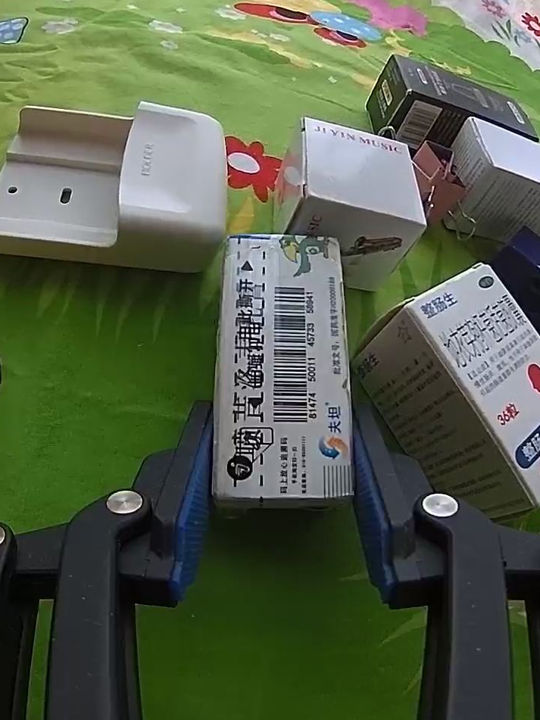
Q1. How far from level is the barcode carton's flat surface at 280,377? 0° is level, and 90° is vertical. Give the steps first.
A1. Normal (right, down, forward): x=0.11, y=-0.35, z=-0.93
Up: x=0.26, y=-0.40, z=-0.88
Result: 10°

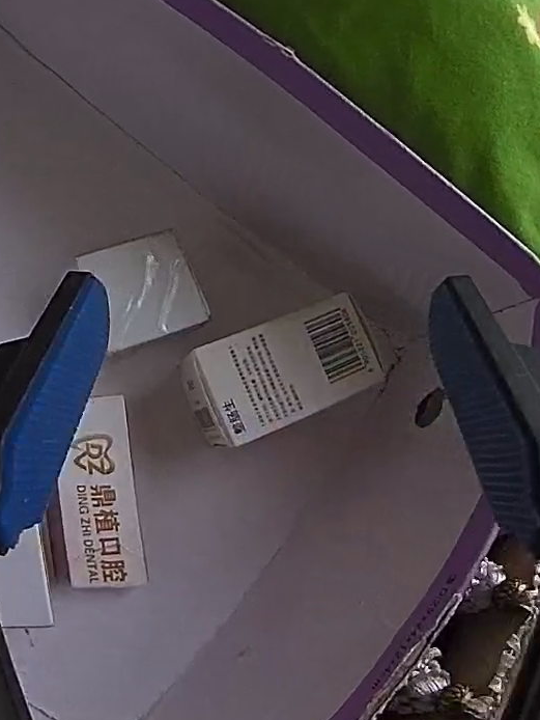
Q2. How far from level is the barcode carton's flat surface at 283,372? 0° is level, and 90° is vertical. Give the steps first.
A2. Normal (right, down, forward): x=0.25, y=-0.12, z=-0.96
Up: x=0.24, y=-0.13, z=-0.96
Result: 1°

